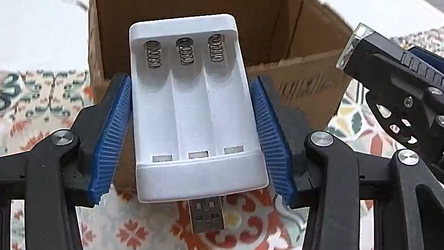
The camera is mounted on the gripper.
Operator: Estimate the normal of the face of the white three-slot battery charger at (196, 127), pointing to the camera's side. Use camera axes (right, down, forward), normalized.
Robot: x=0.08, y=-0.27, z=-0.96
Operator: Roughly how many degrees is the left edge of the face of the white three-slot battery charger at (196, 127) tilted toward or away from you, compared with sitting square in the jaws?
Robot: 2° away
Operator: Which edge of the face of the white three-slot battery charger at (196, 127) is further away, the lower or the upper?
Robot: Upper
